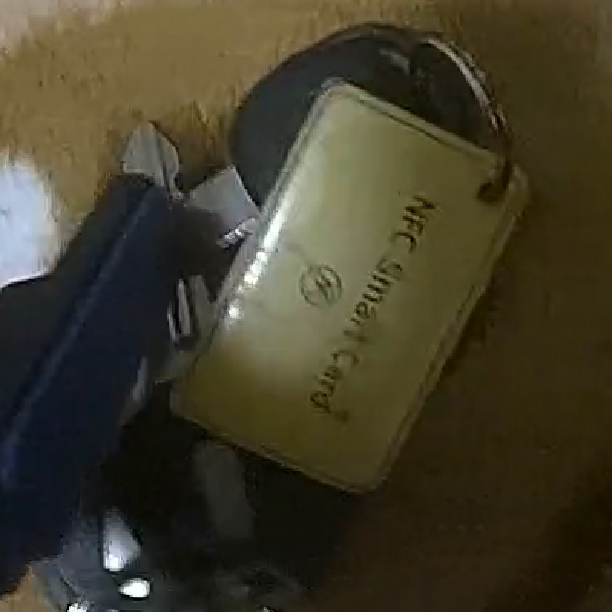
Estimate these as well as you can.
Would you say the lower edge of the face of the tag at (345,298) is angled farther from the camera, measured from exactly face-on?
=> Yes.
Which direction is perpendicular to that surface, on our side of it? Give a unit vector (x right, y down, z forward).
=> x=0.00, y=0.23, z=-0.97
